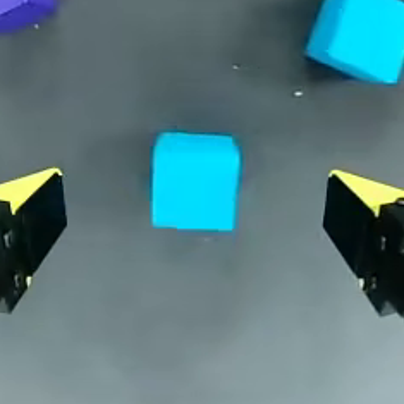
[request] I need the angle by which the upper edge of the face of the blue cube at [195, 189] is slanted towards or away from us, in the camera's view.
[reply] Towards by 20°.
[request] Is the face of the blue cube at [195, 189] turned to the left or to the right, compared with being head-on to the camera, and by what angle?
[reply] 0°.
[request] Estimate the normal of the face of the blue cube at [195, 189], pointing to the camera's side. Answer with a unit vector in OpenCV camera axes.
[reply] (0.02, 0.37, -0.93)
